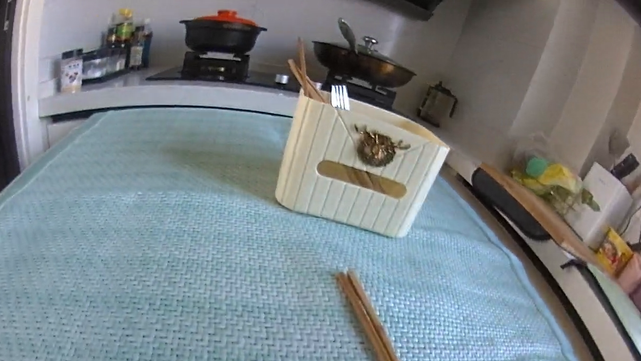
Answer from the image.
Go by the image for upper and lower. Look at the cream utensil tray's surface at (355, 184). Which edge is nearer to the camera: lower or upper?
the upper edge
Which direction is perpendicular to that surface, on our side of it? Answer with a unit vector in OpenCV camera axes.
[0.02, 0.39, -0.92]
